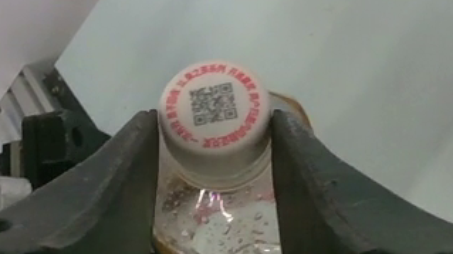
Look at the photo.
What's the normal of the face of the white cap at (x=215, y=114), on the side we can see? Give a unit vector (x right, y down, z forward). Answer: (-0.09, -0.42, -0.90)
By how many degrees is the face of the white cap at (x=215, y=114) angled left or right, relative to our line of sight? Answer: Left by 7 degrees.
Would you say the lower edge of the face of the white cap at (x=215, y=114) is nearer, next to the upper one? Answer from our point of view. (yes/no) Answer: Yes.
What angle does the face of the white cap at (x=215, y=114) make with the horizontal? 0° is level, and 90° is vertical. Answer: 32 degrees.
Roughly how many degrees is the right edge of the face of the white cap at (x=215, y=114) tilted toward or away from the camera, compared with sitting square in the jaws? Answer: Toward the camera by 5 degrees.
